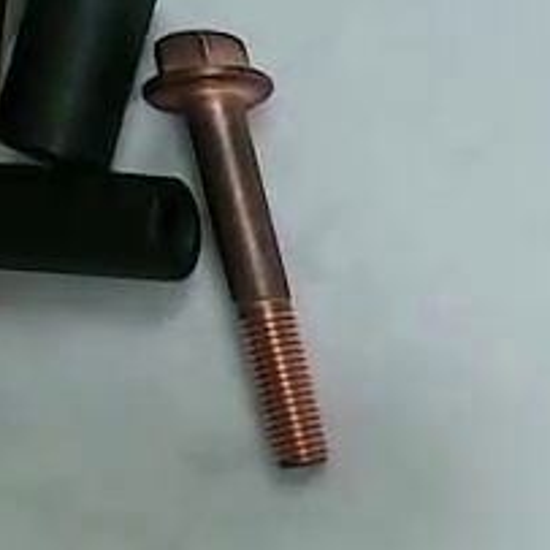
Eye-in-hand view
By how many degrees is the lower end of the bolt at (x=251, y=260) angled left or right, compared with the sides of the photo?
Right by 14 degrees.
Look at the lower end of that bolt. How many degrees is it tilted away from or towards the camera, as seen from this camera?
Towards the camera by 11 degrees.
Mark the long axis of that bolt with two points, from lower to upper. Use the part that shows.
(x=302, y=467) and (x=195, y=32)
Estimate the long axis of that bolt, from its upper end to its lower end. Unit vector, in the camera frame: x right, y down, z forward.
(0.18, 0.97, -0.17)
